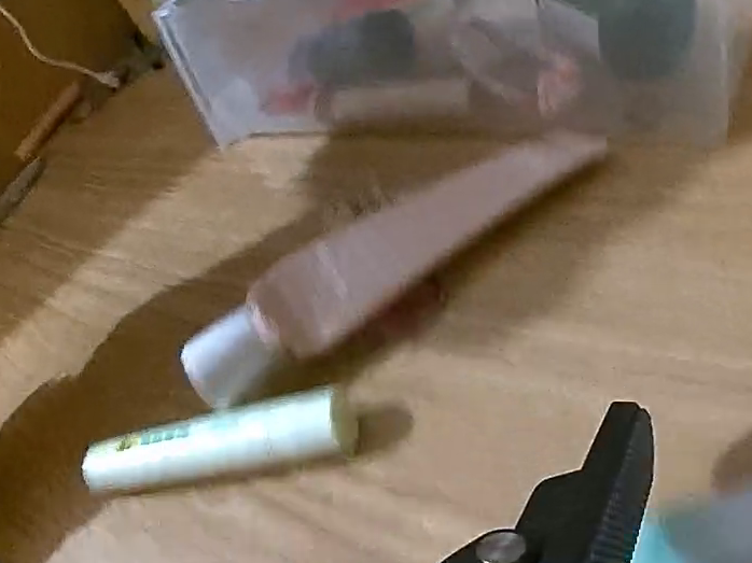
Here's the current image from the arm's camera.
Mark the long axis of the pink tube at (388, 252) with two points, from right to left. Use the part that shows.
(600, 134) and (191, 385)
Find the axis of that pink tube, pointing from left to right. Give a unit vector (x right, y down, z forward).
x=0.84, y=-0.50, z=0.20
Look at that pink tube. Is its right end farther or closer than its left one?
farther
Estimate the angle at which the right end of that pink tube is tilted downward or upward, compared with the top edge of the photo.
32° upward
